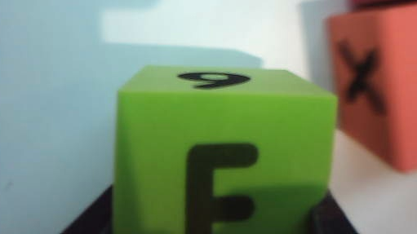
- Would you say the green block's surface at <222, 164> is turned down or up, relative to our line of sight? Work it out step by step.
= Normal (right, down, forward): x=0.03, y=0.18, z=-0.98
Result: Down
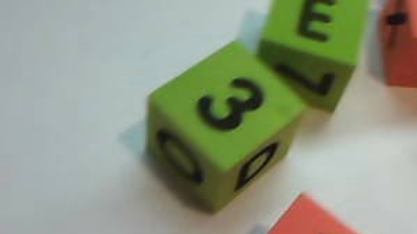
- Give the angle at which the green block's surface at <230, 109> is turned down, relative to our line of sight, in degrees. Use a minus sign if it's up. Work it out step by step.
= Normal (right, down, forward): x=0.07, y=-0.49, z=-0.87
Result: -30
